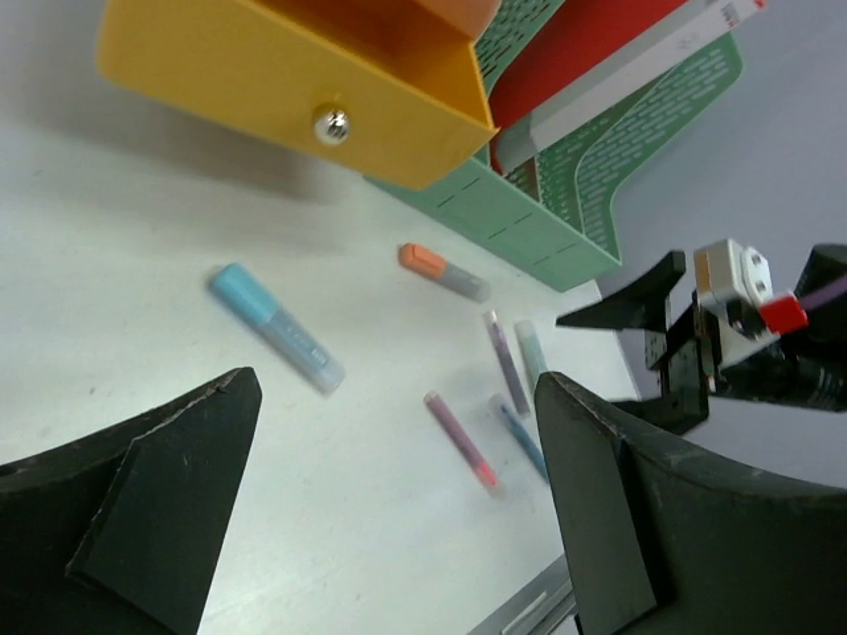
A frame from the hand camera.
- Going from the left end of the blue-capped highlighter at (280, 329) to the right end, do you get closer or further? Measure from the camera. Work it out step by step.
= Ends: right (338, 385); left (219, 271)
Axis, left to right (right, down, forward): x=0.61, y=0.70, z=0.38
Result: further
